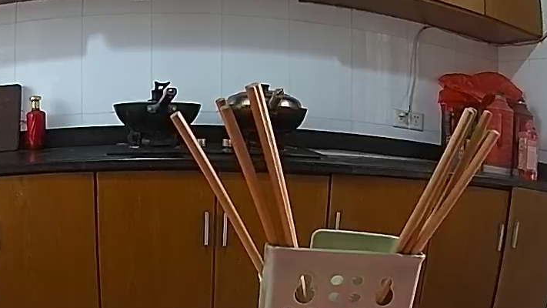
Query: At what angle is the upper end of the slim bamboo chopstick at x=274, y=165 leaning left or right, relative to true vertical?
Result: left by 16°
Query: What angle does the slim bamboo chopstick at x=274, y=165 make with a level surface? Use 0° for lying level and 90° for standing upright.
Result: 67°
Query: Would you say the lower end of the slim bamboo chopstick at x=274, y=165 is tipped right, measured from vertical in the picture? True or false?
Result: true
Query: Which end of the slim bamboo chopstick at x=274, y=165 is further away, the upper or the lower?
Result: the lower end
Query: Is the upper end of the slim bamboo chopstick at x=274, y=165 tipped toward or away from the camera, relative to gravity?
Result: toward the camera
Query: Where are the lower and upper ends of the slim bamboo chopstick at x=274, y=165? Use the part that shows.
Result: x=293, y=247 and x=252, y=83
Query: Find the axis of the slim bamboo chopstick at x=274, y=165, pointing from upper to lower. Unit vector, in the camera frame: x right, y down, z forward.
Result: [0.22, 0.92, 0.33]
